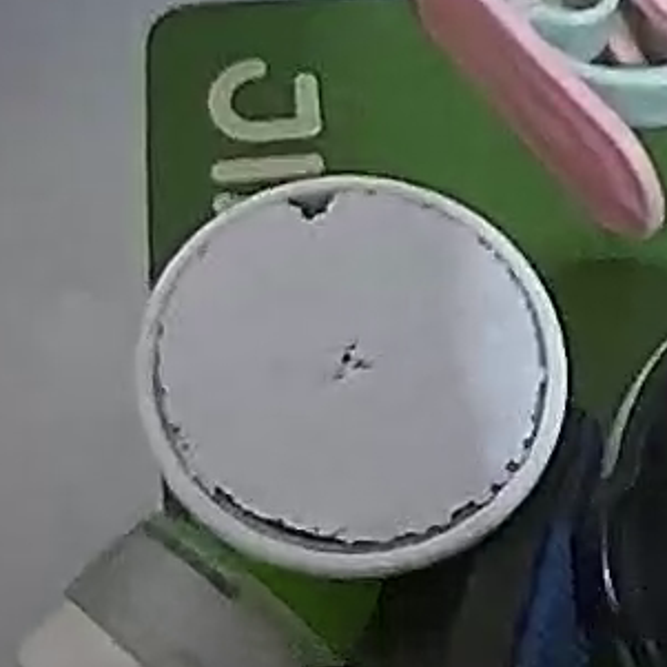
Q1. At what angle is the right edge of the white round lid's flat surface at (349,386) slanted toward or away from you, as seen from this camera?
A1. 3° toward me

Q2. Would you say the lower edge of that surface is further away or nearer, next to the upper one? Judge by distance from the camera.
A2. nearer

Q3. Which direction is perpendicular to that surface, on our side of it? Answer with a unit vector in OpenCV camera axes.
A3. (-0.05, -0.41, -0.91)

